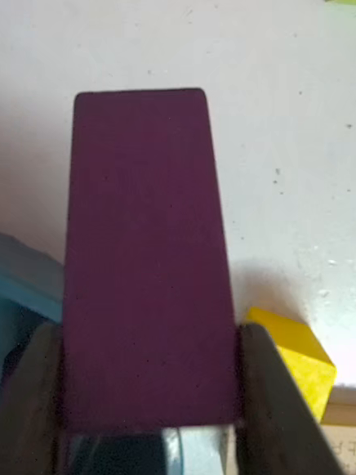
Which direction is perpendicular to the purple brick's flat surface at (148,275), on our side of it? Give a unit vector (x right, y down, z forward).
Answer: x=-0.03, y=-0.32, z=-0.95
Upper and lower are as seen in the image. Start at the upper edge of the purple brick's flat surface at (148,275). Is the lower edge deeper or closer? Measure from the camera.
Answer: closer
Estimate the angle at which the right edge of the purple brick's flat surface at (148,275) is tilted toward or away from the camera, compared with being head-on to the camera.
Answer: 5° toward the camera
